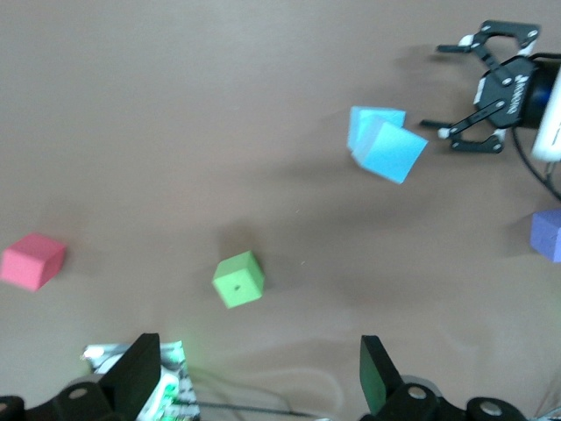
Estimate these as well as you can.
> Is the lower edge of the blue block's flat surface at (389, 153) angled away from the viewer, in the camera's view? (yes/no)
yes
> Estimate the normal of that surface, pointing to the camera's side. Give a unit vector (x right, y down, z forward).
[0.00, 0.42, -0.91]
